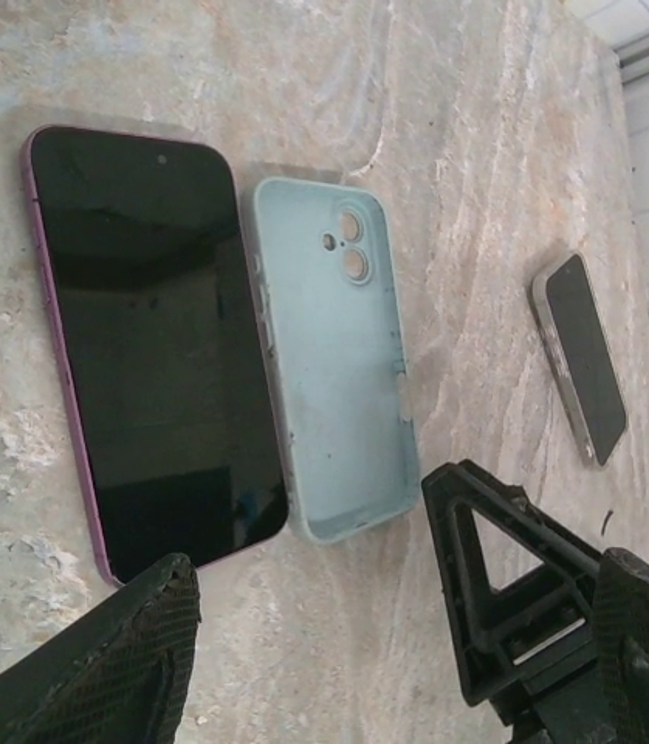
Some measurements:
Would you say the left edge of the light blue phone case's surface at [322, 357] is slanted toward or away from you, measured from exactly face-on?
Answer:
Toward me.
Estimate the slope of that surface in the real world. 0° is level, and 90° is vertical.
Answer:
1°.
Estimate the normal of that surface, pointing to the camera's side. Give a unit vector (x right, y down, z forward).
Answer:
x=0.66, y=-0.10, z=-0.75
